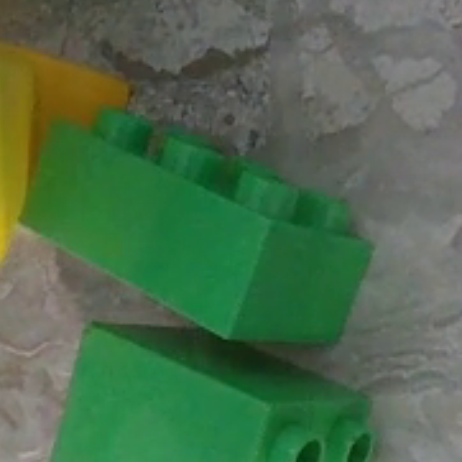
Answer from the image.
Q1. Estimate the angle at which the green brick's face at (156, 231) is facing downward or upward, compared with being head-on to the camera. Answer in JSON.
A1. {"direction": "none", "degrees": 0}

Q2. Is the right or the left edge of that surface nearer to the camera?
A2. right

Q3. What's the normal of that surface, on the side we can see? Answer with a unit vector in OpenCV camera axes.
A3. (-0.66, 0.00, -0.75)

